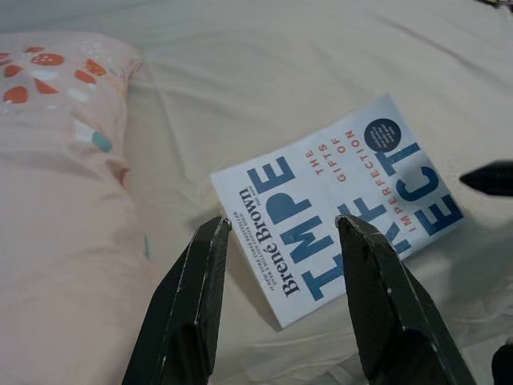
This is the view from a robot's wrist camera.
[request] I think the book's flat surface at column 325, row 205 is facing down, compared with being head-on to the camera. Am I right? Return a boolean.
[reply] False
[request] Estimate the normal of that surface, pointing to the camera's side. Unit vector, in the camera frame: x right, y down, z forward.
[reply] (0.03, -0.28, -0.96)
